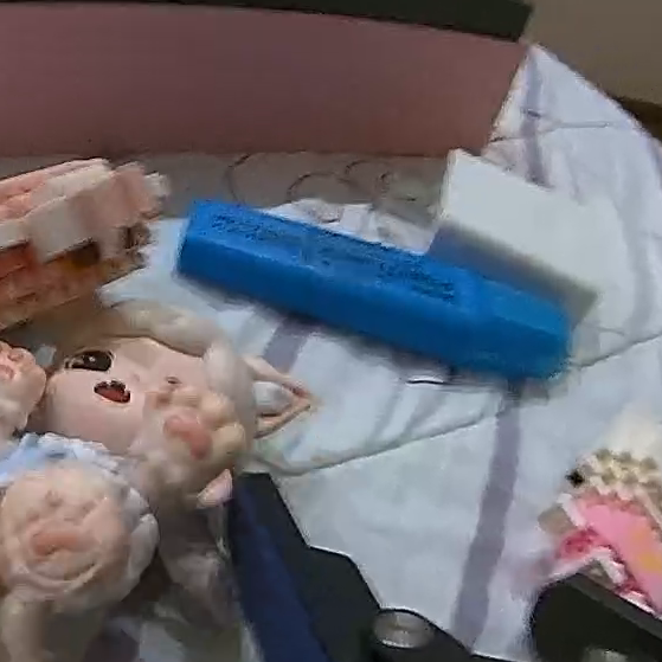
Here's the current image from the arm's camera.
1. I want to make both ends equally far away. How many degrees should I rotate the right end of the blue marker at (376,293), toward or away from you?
Turn it toward me by 11°.
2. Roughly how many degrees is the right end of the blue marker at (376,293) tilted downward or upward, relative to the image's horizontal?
Down by 17°.
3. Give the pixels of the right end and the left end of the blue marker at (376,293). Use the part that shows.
(566,355) and (182,235)
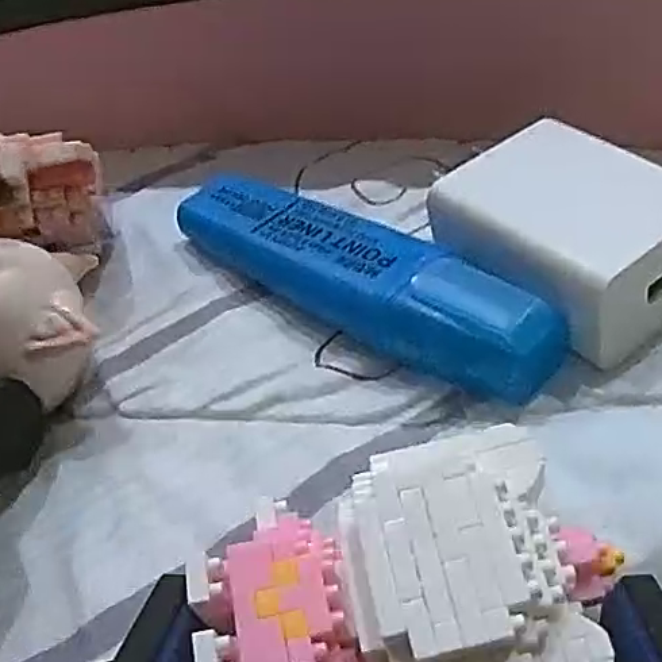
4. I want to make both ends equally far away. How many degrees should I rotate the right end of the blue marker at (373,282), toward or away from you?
Turn it away from me by 43°.
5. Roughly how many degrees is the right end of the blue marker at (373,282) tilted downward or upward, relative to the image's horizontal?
Down by 26°.
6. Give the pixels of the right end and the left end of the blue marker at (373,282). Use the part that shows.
(559,375) and (185,192)
